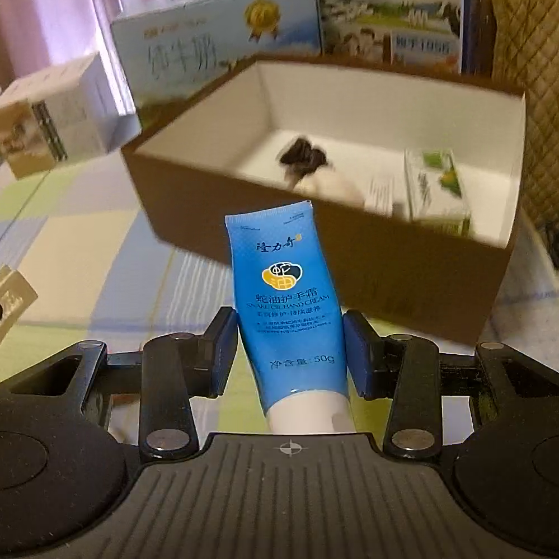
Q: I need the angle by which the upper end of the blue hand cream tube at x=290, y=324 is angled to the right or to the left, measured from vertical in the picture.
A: to the left by 10 deg
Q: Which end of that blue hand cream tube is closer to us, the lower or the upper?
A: the lower end
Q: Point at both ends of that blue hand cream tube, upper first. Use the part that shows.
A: x=269, y=207 and x=312, y=440
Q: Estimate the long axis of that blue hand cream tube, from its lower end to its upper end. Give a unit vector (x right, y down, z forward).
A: (-0.16, -0.89, 0.42)
